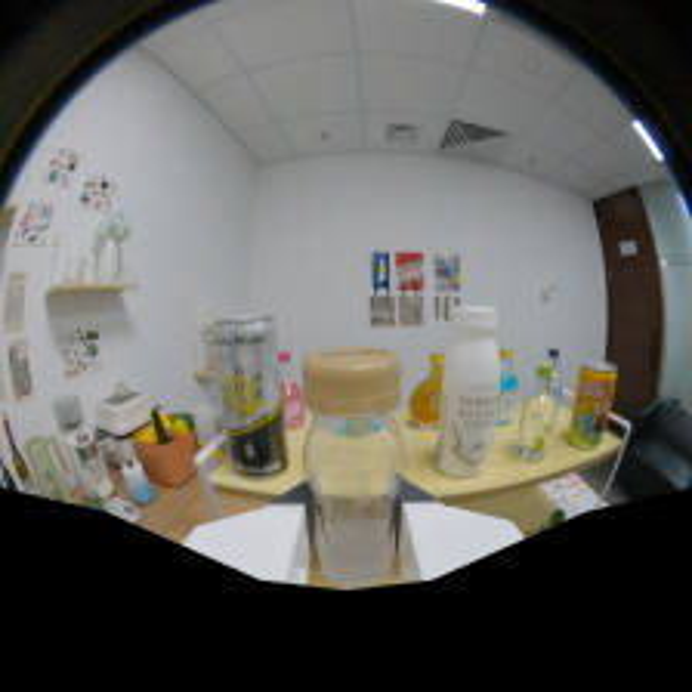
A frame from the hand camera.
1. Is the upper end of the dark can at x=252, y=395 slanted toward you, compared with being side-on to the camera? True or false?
True
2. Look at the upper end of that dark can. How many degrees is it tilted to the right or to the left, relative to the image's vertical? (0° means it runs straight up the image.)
8° to the left
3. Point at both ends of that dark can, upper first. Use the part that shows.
x=244, y=317 and x=265, y=473
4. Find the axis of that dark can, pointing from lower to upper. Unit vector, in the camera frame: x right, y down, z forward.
(-0.03, -0.99, -0.16)
